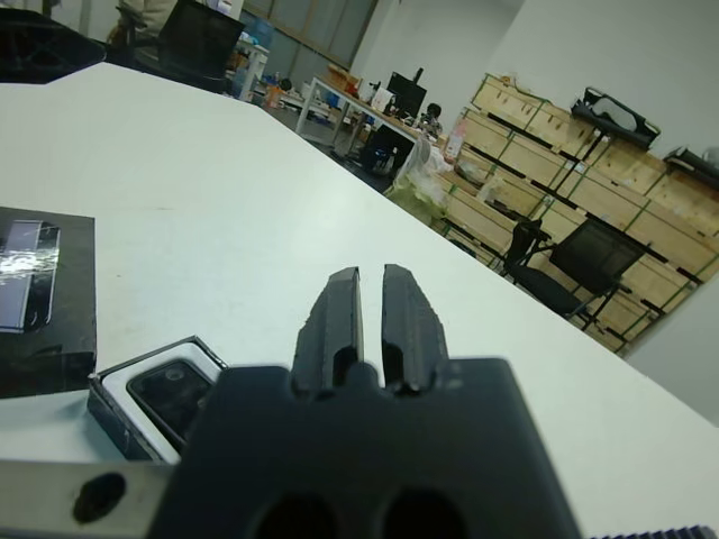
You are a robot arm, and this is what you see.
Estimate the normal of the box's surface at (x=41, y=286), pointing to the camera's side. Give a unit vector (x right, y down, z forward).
[0.42, -0.79, -0.44]

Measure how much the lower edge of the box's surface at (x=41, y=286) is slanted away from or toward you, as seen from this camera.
Toward me by 50 deg.

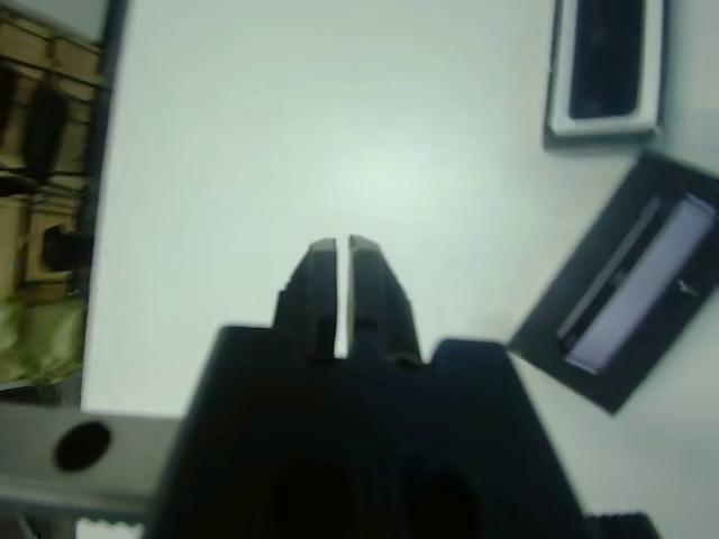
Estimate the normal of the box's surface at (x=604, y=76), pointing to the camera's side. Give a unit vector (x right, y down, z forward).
[-0.45, -0.02, -0.89]

